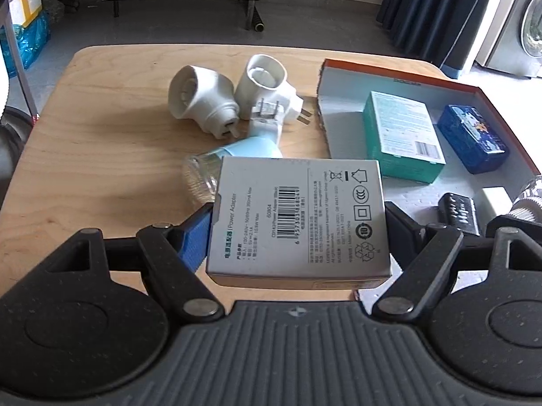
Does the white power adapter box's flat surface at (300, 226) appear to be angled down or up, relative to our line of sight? Up
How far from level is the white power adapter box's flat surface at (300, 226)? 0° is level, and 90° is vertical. 15 degrees
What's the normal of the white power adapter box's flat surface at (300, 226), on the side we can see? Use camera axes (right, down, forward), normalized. (-0.04, -0.41, -0.91)
